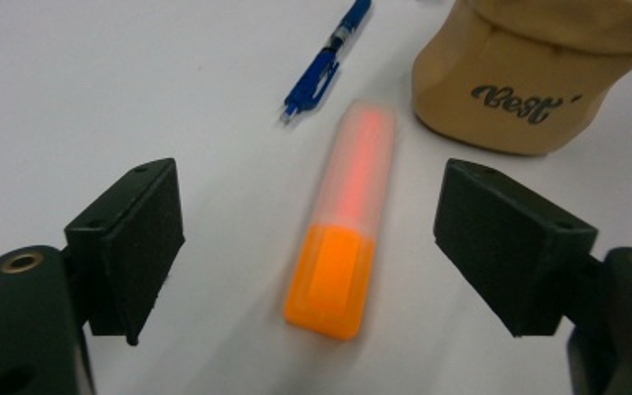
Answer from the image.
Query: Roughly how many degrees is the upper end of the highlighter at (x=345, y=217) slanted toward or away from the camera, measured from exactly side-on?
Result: Away from the camera by 37°.
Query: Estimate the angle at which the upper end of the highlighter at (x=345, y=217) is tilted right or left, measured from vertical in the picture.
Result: Right by 14°.
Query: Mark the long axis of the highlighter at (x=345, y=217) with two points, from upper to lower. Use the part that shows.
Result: (x=373, y=104) and (x=318, y=332)
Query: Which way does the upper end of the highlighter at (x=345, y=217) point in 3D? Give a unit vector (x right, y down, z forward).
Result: x=0.24, y=-0.78, z=0.58
